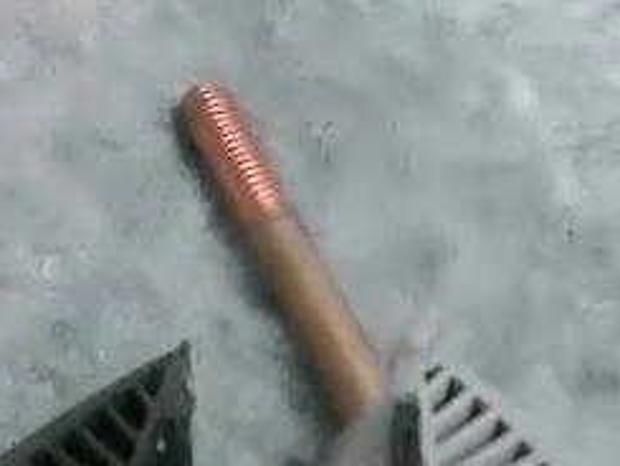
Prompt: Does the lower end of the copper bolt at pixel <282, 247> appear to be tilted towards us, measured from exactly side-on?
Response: Yes

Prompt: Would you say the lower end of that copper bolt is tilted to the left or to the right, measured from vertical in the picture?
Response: Right

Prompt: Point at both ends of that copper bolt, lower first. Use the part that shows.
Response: <371, 411> and <195, 86>

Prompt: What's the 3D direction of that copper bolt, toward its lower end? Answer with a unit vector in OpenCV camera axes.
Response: x=0.46, y=0.83, z=-0.31

